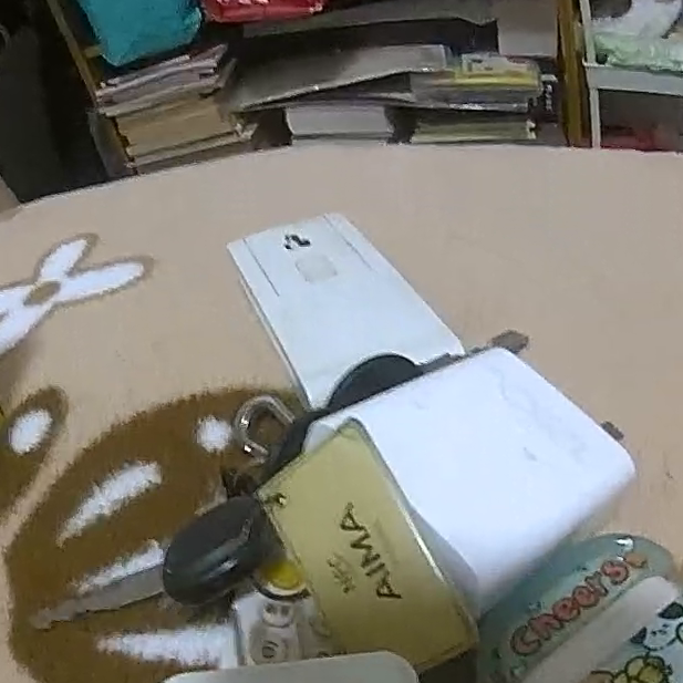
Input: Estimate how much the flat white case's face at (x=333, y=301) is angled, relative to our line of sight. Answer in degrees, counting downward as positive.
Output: -57
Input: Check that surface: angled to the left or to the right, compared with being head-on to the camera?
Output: left
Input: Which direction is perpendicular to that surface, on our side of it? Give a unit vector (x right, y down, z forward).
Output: [-0.12, -0.80, -0.59]
